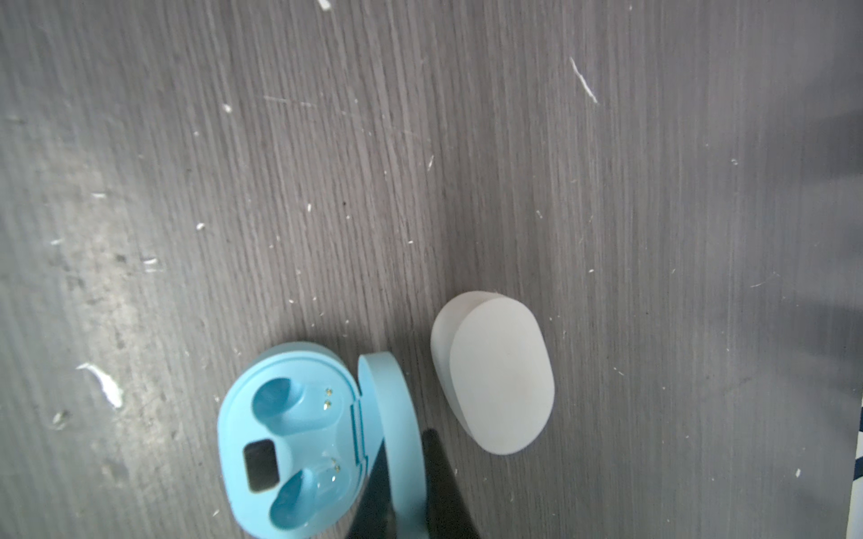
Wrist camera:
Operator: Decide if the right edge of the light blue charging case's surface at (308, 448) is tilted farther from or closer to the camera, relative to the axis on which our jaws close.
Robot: farther
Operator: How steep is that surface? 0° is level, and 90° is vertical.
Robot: 2°
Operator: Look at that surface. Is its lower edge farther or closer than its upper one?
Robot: farther
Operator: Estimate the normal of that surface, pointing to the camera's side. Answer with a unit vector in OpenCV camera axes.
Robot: (0.42, 0.08, -0.90)
